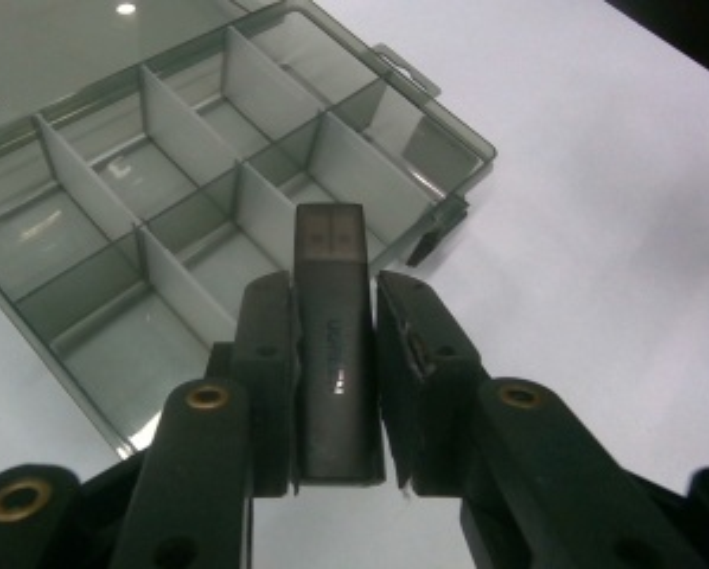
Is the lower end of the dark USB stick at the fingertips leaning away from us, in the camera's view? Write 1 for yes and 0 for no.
0

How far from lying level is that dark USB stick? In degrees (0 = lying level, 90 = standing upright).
3°

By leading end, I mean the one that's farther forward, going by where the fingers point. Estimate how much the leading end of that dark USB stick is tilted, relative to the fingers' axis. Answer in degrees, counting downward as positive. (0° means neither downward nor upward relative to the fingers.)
-48

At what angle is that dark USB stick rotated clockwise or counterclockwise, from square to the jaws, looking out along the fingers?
0°

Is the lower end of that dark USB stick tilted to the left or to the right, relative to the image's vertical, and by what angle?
right by 3°

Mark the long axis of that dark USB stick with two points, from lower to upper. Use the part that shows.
(341, 485) and (328, 203)

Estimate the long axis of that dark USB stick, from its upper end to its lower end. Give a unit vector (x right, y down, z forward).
(0.06, 0.91, -0.41)

